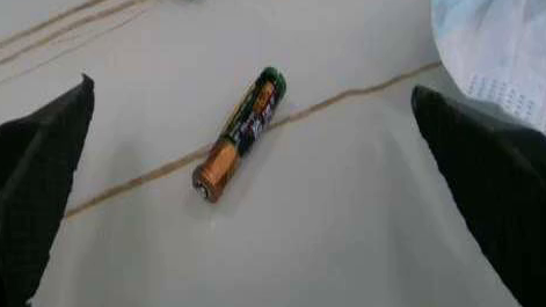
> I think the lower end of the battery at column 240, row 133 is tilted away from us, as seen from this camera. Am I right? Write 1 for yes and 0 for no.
0
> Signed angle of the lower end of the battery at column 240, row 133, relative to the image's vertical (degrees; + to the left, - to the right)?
33
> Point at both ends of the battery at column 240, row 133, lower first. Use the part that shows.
column 201, row 195 and column 280, row 71
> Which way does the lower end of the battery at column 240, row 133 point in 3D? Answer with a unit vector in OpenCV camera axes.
x=-0.52, y=0.68, z=-0.52
